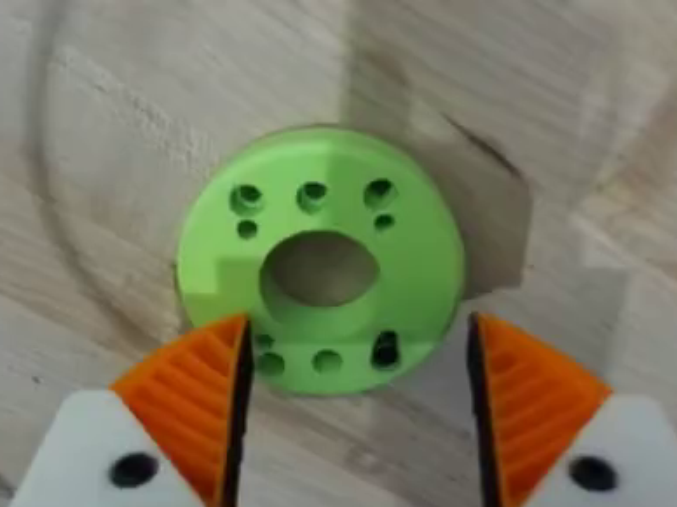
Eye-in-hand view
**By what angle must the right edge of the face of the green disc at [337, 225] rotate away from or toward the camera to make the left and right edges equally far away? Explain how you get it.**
Normal (right, down, forward): x=-0.02, y=0.43, z=-0.90
Result: turn it away from the camera by 1°

